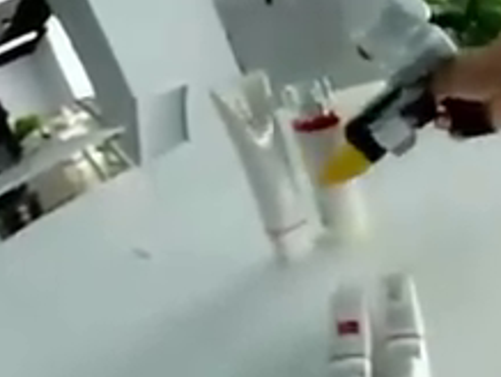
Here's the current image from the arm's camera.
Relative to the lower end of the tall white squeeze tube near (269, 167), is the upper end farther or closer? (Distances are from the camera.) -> closer
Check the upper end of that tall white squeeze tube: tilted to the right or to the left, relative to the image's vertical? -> to the left
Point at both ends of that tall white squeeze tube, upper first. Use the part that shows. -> (234, 77) and (299, 259)
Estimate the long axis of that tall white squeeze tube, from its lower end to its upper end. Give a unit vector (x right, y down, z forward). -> [-0.31, -0.91, -0.29]
